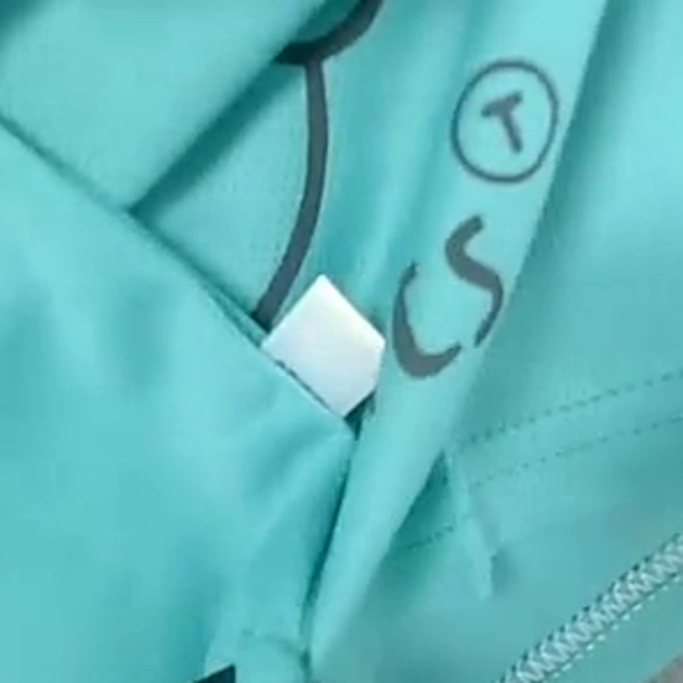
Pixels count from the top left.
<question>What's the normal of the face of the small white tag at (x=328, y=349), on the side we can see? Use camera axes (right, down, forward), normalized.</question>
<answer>[0.00, 0.12, -0.99]</answer>
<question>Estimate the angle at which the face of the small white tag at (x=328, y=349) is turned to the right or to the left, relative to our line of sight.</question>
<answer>To the left by 1°</answer>
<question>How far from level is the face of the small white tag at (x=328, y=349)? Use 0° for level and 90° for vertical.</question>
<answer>10°</answer>
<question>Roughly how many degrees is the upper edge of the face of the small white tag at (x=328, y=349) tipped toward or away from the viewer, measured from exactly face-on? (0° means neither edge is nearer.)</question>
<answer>Toward the viewer by 7°</answer>
